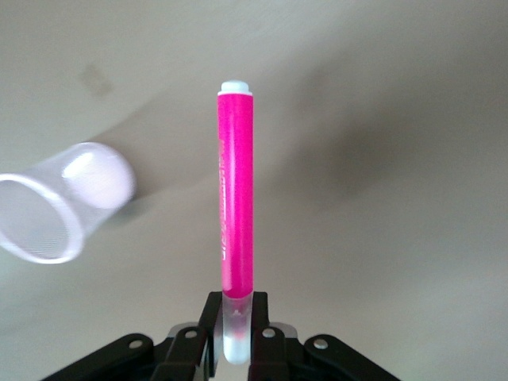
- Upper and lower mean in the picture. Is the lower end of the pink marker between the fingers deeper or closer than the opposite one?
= deeper
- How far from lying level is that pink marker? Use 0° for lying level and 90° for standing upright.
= 17 degrees
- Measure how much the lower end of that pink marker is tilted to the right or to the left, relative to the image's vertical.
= 1 degree right
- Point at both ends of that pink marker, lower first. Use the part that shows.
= [239, 363] and [234, 81]
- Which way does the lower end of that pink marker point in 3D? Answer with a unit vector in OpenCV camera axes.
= (0.00, 0.98, 0.22)
